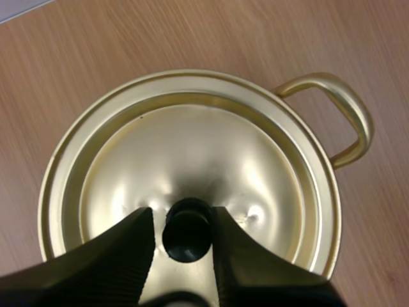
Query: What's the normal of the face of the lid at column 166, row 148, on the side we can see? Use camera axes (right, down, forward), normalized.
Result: [-0.06, 0.01, -1.00]
